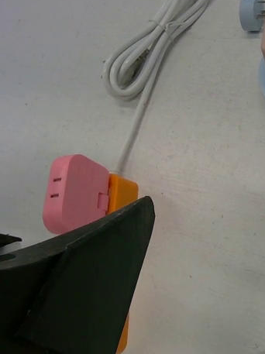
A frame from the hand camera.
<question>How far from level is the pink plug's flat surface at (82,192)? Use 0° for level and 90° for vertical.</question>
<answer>84 degrees</answer>
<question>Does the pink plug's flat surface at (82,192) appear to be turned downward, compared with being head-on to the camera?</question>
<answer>No</answer>
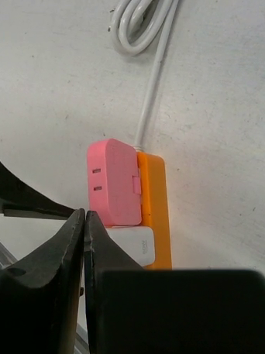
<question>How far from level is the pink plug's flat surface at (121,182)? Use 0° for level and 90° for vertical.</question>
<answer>89 degrees</answer>
